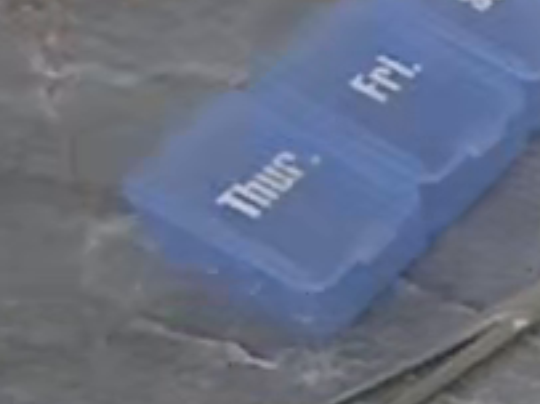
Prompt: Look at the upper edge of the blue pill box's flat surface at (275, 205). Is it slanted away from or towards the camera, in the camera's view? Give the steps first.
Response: Normal (right, down, forward): x=-0.14, y=-0.58, z=-0.80
Result: Away.

